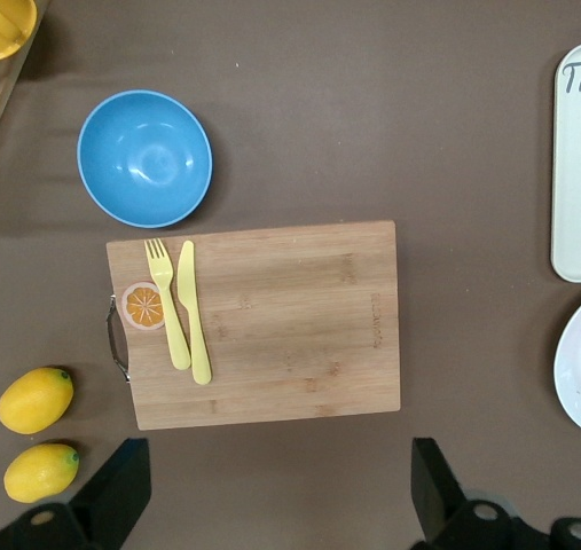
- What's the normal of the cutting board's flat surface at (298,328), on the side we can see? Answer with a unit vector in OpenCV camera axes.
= (-0.02, 0.20, -0.98)
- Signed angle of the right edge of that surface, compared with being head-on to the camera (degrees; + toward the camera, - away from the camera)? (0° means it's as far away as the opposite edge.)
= 0
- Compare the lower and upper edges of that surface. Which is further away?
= the lower edge
